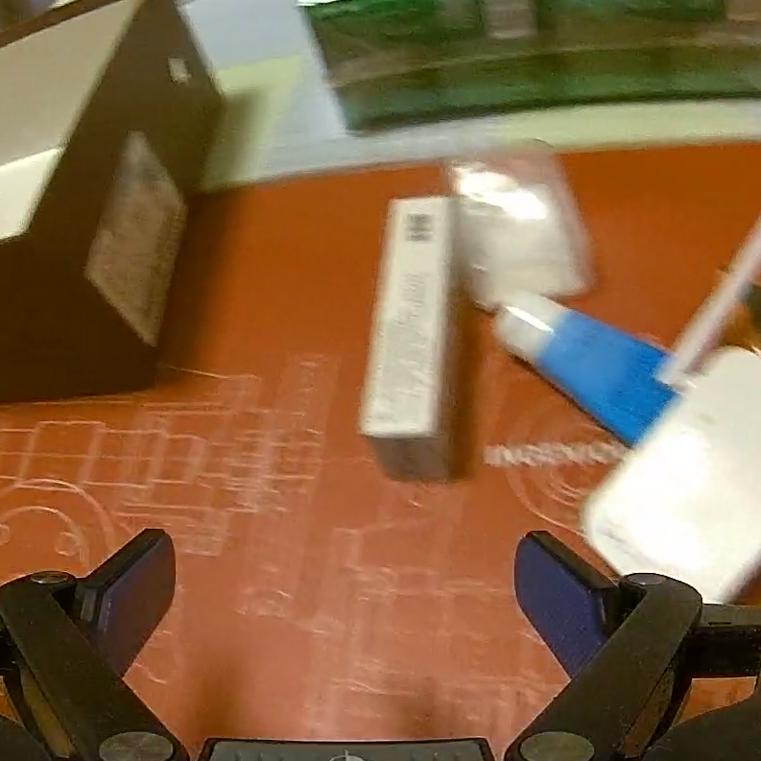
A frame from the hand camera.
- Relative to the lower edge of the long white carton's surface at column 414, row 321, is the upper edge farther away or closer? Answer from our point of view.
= Farther away.
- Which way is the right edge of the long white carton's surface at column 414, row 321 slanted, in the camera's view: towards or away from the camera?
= Towards the camera.
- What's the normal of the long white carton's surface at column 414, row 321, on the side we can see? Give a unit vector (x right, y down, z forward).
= [-0.27, -0.55, -0.79]
